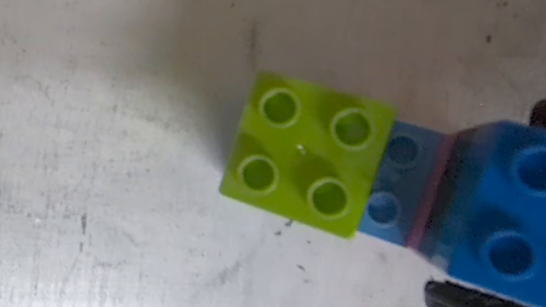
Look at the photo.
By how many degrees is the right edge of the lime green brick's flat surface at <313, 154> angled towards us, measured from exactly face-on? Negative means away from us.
-5
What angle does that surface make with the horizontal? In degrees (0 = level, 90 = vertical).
35 degrees
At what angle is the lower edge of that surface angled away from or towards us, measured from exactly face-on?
2 degrees away
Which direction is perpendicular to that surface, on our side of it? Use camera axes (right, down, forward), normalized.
(0.04, 0.03, -1.00)
